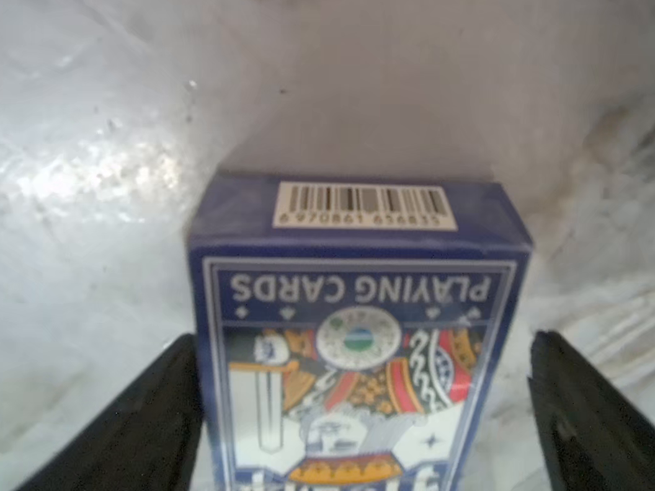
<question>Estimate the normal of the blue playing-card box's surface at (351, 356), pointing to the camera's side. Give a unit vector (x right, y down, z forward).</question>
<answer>[-0.01, 0.62, -0.79]</answer>
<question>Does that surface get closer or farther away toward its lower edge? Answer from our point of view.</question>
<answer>Farther away.</answer>
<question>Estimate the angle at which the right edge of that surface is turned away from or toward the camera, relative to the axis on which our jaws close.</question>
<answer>Away from the camera by 5°.</answer>
